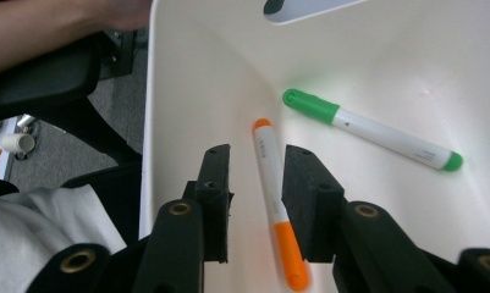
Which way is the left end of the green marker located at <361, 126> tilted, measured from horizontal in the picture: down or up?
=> up
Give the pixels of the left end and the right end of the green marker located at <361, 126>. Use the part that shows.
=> <283, 94> and <460, 167>
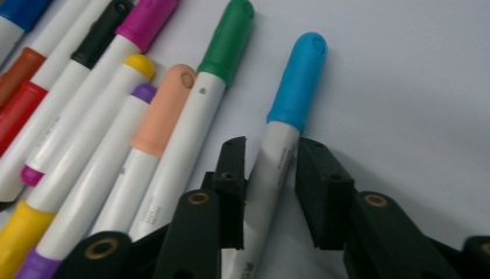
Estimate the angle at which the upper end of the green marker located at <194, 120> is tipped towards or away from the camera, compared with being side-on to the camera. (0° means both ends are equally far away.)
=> 13° away
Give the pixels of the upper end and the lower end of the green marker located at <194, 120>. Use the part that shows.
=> <246, 0> and <142, 242>
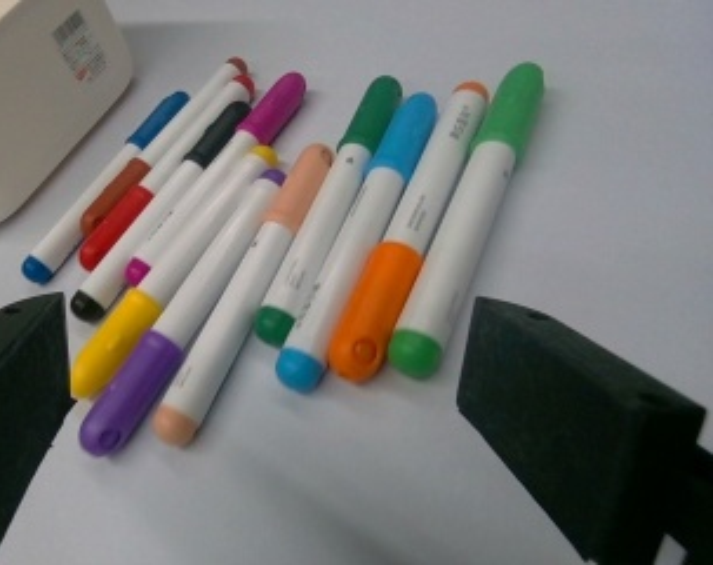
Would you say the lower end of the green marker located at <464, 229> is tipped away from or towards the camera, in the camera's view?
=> towards
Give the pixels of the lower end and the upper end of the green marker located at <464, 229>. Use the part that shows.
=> <404, 373> and <532, 64>
